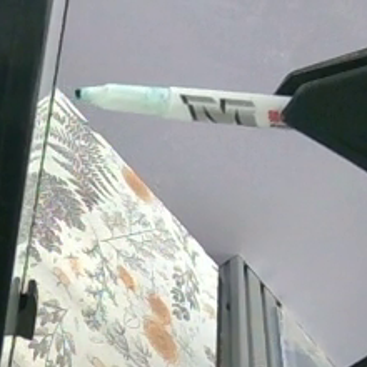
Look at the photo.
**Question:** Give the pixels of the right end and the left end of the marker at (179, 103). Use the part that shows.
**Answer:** (290, 114) and (74, 93)

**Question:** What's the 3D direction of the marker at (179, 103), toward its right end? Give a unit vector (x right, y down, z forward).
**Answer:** (0.98, 0.14, 0.13)

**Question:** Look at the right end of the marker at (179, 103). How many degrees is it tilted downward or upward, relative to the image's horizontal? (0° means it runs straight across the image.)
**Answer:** Down by 5 degrees.

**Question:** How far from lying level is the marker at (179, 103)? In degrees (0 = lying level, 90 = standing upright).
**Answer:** 39 degrees.

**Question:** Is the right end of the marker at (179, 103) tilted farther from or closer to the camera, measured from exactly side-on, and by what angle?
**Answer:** Farther by 6 degrees.

